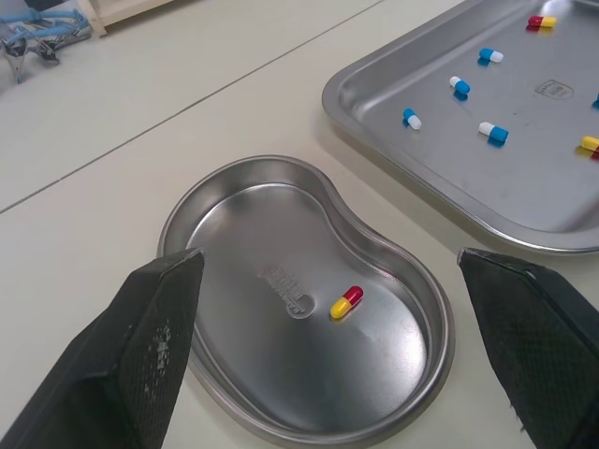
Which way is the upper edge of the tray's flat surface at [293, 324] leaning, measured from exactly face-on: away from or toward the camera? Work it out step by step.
Normal (right, down, forward): x=-0.17, y=-0.59, z=-0.79
Result: away from the camera

